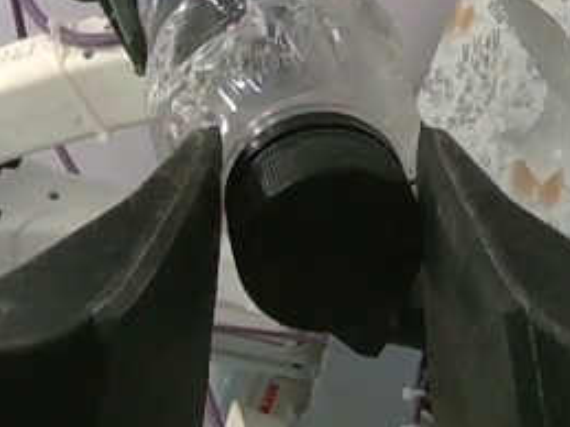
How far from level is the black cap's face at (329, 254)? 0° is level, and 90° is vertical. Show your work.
Normal (right, down, forward): [0.07, 0.48, -0.87]
Up: [-0.94, -0.24, -0.23]
Result: 89 deg.
